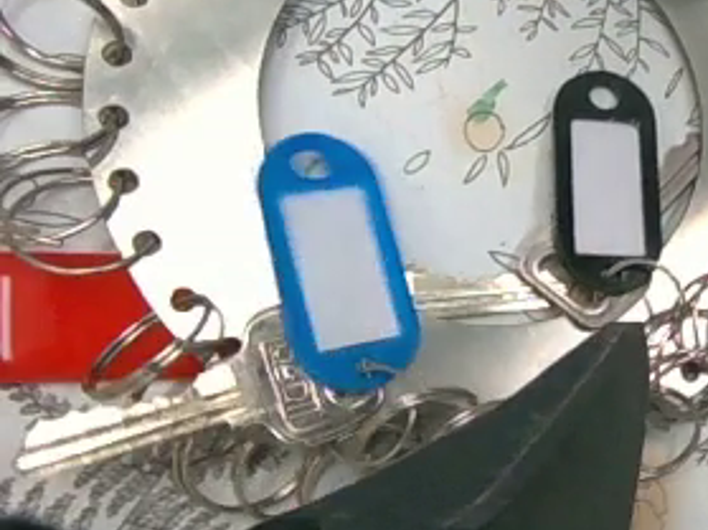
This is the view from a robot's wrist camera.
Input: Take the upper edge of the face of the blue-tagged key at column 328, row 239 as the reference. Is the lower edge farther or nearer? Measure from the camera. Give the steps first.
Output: Normal (right, down, forward): [0.12, -0.32, -0.94]
Result: Nearer
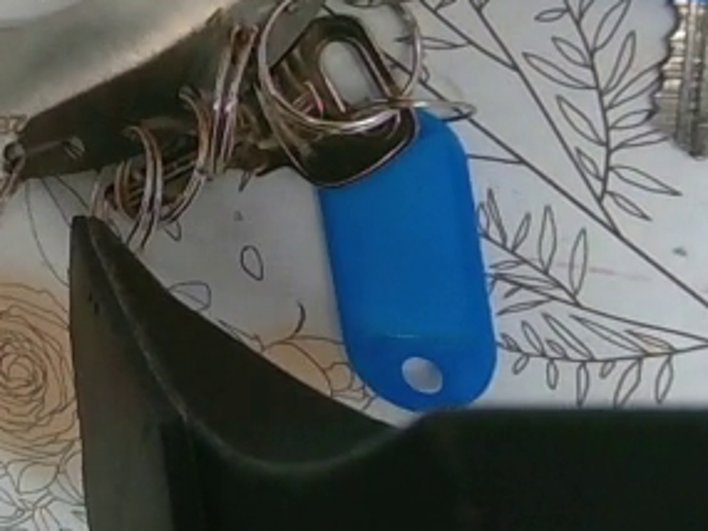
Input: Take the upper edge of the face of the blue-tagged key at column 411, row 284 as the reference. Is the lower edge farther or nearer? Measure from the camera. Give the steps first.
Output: Normal (right, down, forward): [-0.18, 0.38, -0.91]
Result: Farther
